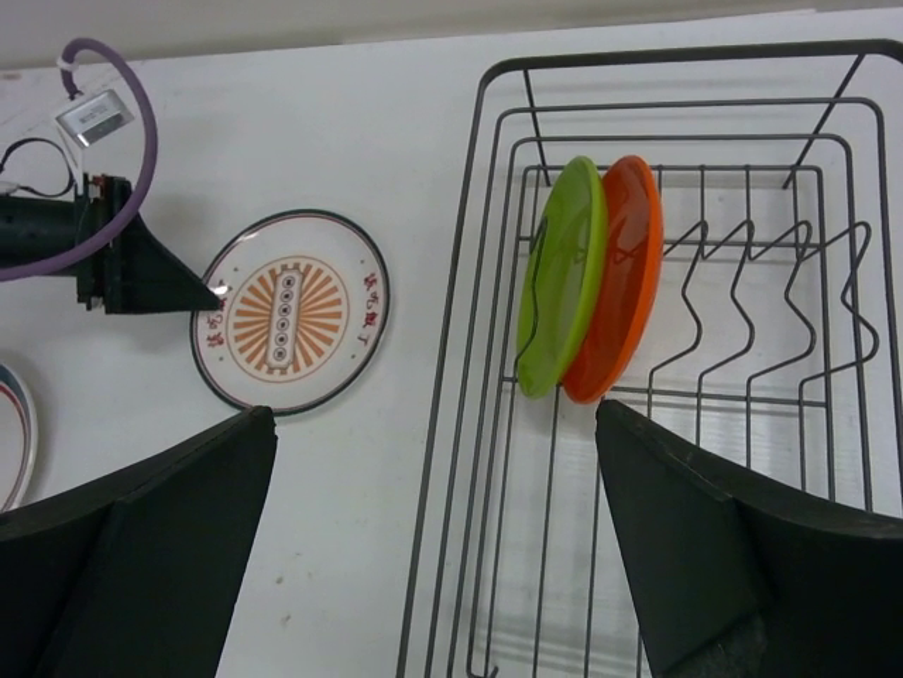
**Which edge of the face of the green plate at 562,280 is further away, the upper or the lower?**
The upper edge

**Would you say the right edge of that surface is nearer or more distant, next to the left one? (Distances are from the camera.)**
Nearer

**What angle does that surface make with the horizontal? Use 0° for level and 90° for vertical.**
67°

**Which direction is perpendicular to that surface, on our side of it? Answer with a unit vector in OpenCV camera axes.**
[-0.98, -0.17, -0.12]

